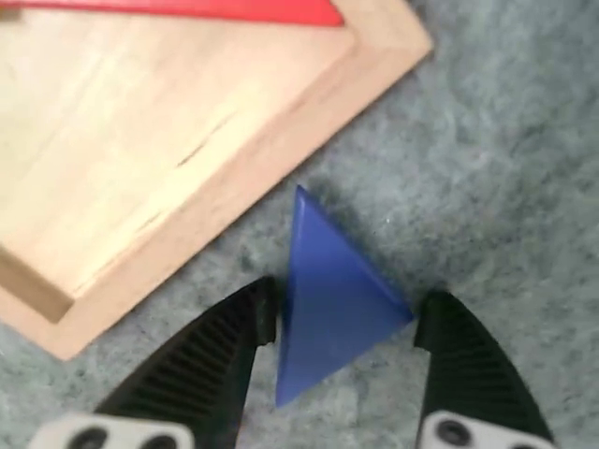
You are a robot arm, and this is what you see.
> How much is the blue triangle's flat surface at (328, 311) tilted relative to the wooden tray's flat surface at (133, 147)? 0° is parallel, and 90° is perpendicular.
1°
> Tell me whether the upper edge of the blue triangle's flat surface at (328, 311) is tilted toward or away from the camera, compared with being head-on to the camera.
toward the camera
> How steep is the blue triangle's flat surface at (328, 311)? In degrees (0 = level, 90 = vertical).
2°
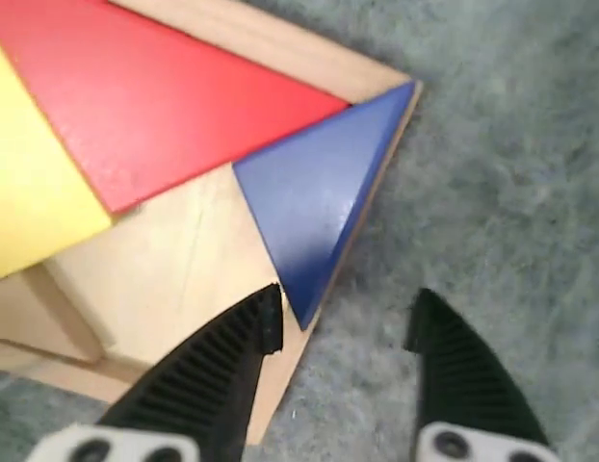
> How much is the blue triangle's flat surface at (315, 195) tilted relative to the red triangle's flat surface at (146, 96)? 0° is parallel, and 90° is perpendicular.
6°
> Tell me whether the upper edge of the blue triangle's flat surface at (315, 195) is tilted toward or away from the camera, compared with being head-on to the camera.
toward the camera
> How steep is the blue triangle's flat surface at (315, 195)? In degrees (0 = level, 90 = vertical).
6°
